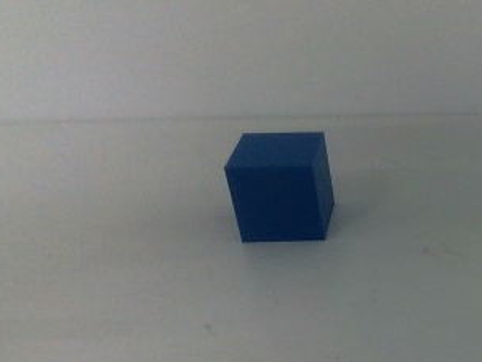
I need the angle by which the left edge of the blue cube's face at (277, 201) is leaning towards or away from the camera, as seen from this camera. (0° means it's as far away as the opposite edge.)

Away by 10 degrees

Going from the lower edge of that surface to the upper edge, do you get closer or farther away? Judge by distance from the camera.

Closer

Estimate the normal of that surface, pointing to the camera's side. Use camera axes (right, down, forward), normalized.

x=-0.19, y=0.53, z=-0.83

